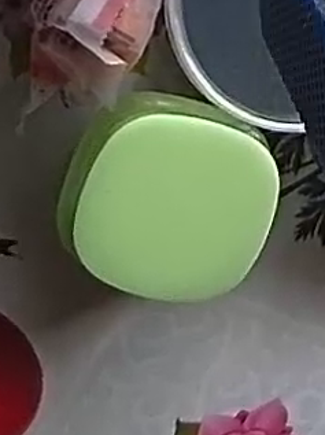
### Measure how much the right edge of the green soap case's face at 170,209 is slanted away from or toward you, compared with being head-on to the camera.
Away by 6°

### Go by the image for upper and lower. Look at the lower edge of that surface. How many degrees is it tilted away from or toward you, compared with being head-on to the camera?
Away by 11°

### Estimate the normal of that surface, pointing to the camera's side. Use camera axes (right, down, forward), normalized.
x=0.10, y=0.20, z=-0.98

